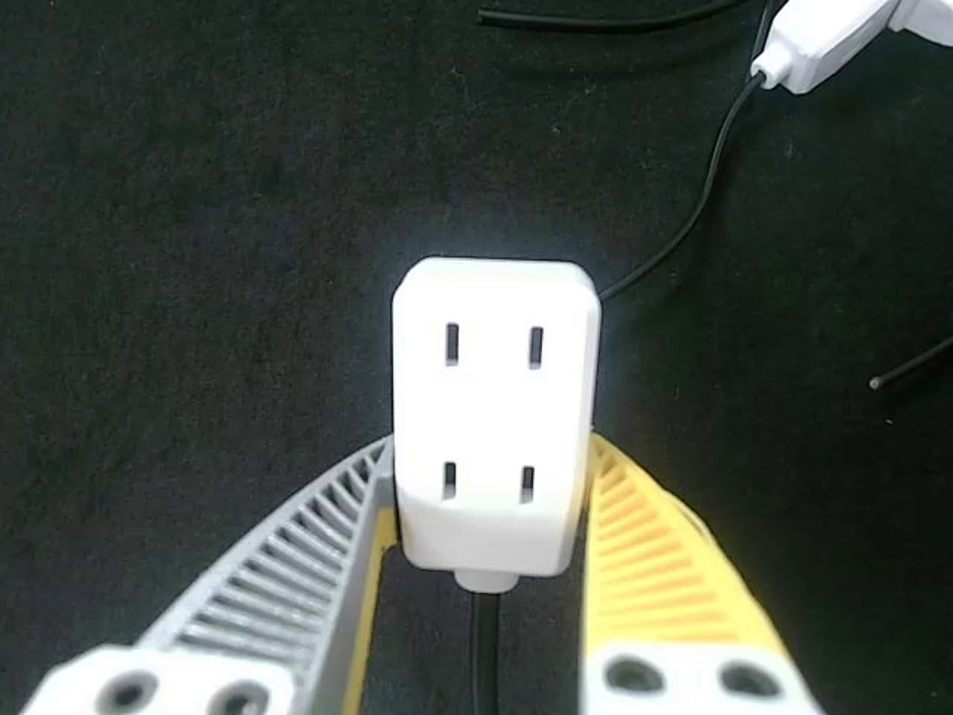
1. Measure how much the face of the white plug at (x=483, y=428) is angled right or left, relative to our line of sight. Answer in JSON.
{"direction": "left", "degrees": 5}
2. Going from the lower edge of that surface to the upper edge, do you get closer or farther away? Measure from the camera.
closer
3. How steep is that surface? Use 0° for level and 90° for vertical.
31 degrees
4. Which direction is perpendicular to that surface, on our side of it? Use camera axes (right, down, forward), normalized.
[-0.09, 0.29, -0.95]
